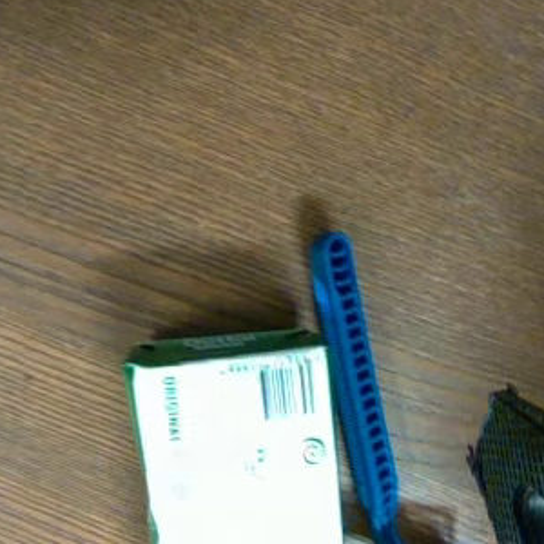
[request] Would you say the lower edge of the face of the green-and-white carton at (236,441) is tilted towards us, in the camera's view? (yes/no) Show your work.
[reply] Normal (right, down, forward): (0.16, 0.09, -0.98)
Result: no
